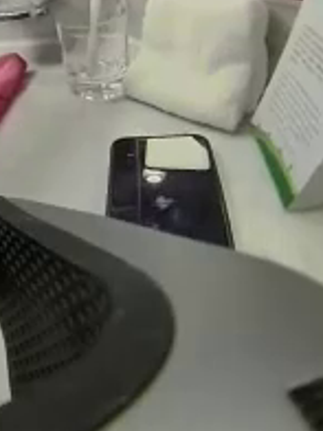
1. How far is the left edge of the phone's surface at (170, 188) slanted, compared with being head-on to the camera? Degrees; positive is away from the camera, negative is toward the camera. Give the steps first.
Normal (right, down, forward): [0.03, -0.57, -0.82]
Result: -3
